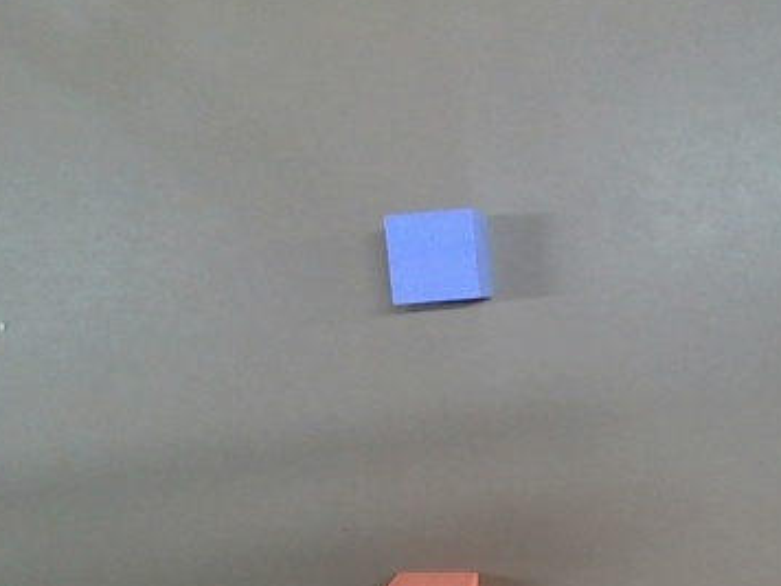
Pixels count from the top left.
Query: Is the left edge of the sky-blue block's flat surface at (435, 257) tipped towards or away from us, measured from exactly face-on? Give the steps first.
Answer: Normal (right, down, forward): (-0.26, 0.04, -0.96)
Result: Away.
